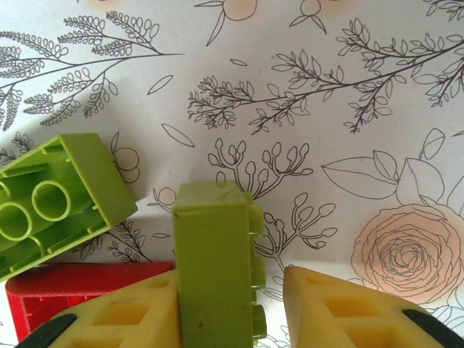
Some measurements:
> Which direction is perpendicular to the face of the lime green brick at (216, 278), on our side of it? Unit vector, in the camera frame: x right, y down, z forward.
[0.00, 0.16, -0.99]
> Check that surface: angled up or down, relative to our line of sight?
Down.
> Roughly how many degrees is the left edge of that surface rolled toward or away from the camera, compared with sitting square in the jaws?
0 deg.
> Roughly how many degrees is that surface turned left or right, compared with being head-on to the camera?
Left by 3 deg.
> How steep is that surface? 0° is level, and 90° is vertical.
7 deg.
